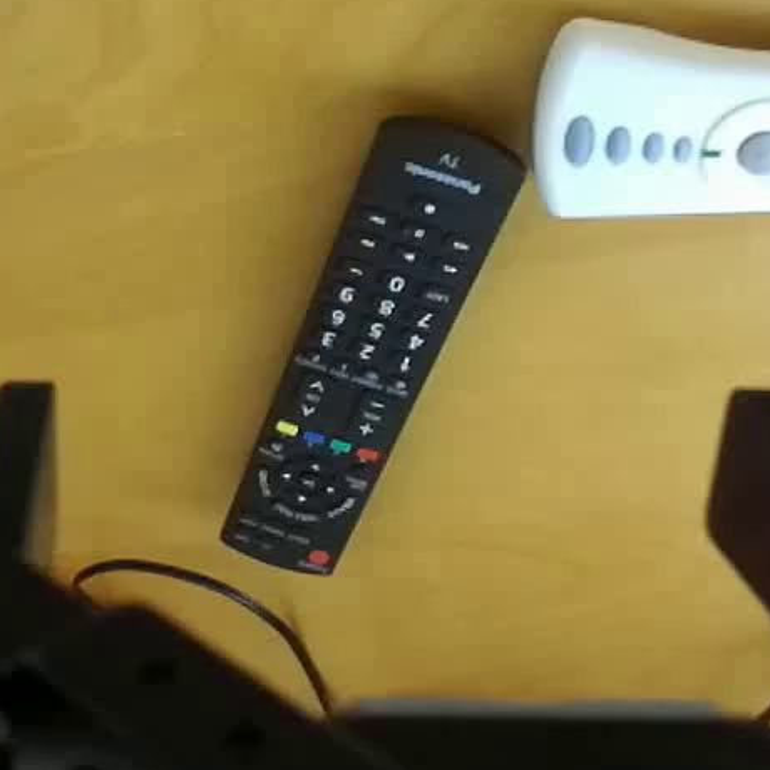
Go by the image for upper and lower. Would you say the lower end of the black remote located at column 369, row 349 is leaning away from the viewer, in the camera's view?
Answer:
yes
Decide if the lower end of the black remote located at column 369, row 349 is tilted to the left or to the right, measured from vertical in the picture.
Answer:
to the left
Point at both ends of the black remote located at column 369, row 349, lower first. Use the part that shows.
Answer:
column 282, row 572 and column 457, row 123
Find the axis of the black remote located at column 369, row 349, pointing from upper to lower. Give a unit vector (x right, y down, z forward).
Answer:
(-0.30, 0.73, 0.61)
